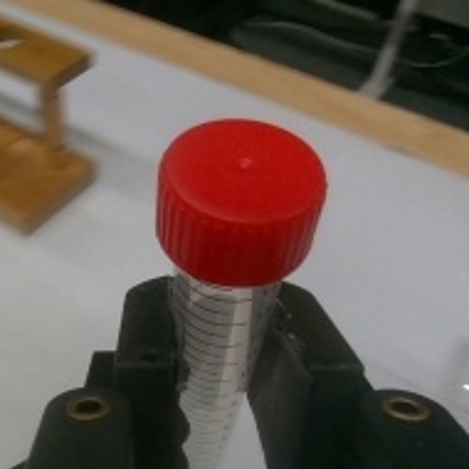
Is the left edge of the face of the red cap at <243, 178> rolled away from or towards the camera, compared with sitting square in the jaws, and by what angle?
1° towards the camera
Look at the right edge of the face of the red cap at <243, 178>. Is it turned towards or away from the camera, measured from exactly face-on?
away from the camera
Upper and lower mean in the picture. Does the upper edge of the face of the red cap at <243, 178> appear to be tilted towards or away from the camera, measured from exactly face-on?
away from the camera
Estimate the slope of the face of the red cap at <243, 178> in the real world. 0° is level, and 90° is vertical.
7°
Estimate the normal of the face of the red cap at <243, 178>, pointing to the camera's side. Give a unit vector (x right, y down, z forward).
(0.13, -0.64, -0.76)
